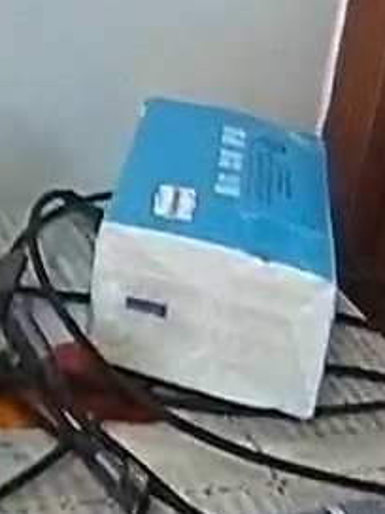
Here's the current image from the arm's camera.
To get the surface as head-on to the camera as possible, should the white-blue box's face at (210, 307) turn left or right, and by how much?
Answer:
turn it right by 5 degrees
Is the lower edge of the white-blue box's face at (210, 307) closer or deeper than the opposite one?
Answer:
deeper
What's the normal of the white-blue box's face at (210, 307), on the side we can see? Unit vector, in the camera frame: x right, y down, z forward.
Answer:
(-0.09, 0.36, -0.93)
